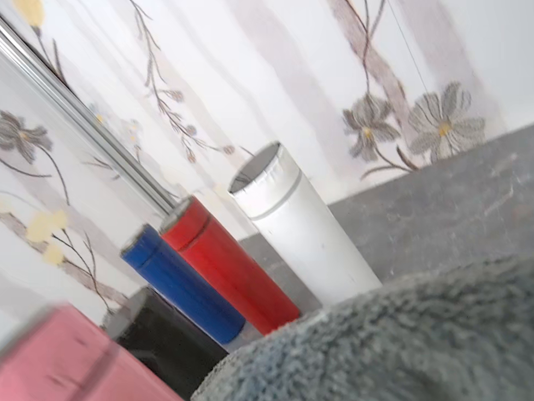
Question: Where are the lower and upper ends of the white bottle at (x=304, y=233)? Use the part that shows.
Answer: (x=361, y=302) and (x=246, y=162)

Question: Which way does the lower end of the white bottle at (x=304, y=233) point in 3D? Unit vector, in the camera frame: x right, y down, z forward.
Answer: [0.65, 0.70, 0.31]

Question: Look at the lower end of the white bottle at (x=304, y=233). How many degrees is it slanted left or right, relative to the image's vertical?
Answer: right by 39 deg

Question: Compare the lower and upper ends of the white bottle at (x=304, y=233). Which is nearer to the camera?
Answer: upper

